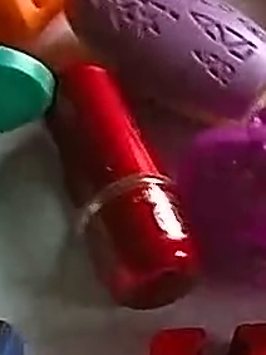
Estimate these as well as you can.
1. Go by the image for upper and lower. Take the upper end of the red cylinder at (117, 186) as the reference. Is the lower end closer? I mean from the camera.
yes
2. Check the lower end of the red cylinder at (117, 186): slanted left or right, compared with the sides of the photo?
right
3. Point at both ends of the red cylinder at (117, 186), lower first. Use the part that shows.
(162, 306) and (73, 65)
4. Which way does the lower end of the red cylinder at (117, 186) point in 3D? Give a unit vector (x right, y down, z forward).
(0.31, 0.79, -0.53)
